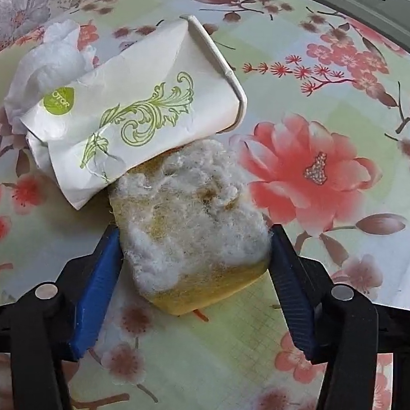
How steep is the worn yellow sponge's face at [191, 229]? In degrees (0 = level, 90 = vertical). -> 6 deg
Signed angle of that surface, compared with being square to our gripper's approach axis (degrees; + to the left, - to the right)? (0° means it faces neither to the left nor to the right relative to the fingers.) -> 6
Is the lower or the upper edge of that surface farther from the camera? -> upper
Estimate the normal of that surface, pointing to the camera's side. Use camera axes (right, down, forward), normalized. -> (-0.04, -0.36, -0.93)
